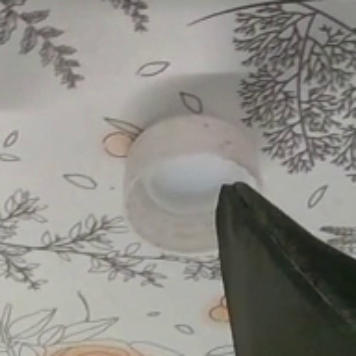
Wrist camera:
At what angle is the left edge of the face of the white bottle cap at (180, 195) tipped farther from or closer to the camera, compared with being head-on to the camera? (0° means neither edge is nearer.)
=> 6 deg closer to the camera.
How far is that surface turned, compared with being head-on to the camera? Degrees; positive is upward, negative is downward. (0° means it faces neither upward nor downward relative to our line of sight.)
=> -48
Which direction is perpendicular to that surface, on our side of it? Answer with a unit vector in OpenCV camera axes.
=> [0.07, 0.72, -0.69]
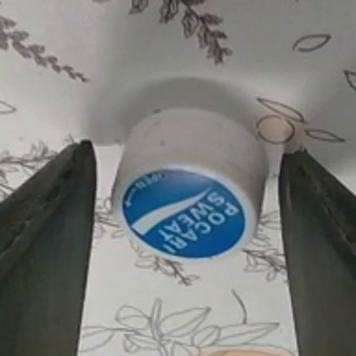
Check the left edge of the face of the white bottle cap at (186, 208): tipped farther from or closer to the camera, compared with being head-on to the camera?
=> Farther from the camera.
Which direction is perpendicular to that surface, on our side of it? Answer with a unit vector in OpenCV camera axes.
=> [-0.12, 0.65, -0.75]
